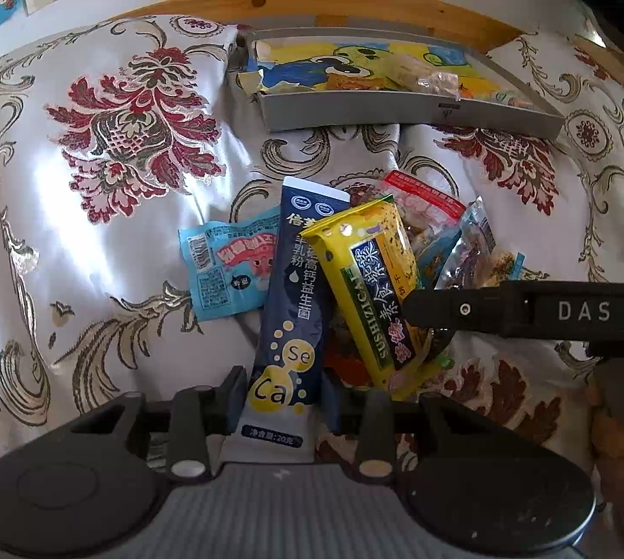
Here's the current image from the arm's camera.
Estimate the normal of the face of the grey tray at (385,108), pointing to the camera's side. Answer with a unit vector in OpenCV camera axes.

(0.13, 0.90, -0.41)

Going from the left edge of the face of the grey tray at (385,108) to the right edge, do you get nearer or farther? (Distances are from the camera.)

Farther.

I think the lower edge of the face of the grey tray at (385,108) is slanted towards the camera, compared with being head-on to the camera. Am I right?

No.

